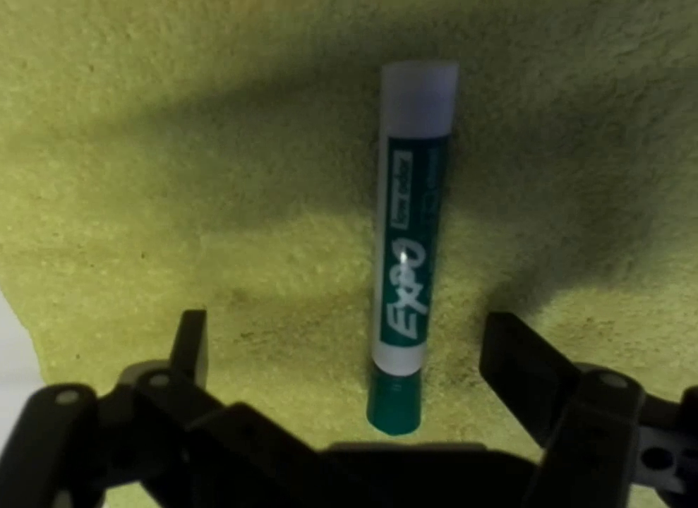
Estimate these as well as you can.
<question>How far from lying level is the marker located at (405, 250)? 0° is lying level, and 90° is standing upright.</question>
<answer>2 degrees.</answer>
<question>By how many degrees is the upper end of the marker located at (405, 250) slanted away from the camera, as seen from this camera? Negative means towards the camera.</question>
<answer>-27</answer>
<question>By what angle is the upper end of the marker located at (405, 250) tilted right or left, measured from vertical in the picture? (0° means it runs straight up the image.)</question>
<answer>Right by 4 degrees.</answer>
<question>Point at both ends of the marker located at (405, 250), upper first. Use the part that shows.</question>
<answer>(419, 61) and (392, 435)</answer>
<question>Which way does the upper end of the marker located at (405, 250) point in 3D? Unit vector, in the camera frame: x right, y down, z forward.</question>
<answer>[0.02, -0.91, -0.42]</answer>
